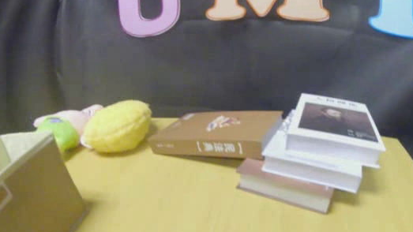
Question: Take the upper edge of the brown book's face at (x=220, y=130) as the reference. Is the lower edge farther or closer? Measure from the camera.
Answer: Closer.

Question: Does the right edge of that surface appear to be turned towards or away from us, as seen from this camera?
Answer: Towards.

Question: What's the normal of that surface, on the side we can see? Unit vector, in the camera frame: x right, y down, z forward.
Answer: x=-0.21, y=-0.93, z=-0.29

